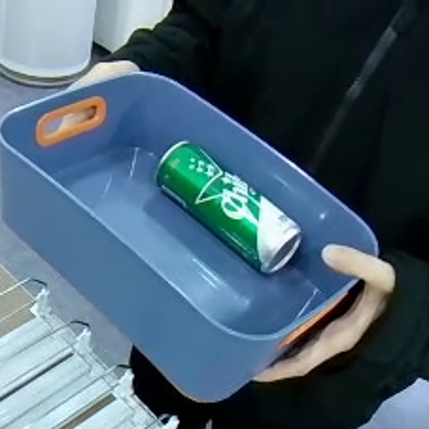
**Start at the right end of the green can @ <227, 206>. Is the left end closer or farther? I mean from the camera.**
Farther.

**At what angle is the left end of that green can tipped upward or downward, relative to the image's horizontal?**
39° upward.

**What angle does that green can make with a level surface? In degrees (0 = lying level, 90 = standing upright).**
1°.

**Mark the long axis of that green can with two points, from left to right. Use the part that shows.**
<163, 156> and <289, 258>

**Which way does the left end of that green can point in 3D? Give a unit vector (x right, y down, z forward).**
x=-0.72, y=-0.59, z=0.35

